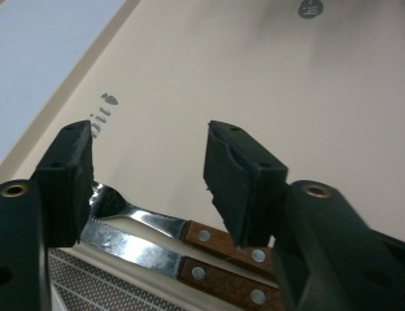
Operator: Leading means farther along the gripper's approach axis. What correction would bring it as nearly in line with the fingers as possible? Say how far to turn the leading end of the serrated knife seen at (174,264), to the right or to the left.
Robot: turn it 56 degrees right
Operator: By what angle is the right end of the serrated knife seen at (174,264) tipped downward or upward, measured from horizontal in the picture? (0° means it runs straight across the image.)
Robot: 22 degrees down
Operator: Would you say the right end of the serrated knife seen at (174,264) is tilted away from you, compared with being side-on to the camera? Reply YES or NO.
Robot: NO
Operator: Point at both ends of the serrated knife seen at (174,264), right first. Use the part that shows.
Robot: (283,308) and (83,228)
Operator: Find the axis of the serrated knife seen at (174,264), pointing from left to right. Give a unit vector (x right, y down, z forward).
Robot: [0.94, 0.16, -0.31]
